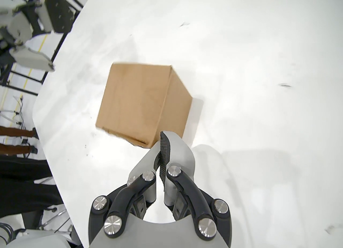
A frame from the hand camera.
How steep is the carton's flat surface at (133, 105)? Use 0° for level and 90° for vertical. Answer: 4°
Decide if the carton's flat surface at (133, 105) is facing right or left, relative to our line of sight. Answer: left
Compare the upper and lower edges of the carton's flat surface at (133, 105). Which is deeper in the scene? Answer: the upper edge
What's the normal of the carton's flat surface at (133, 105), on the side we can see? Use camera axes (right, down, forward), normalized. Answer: [-0.36, -0.13, -0.92]
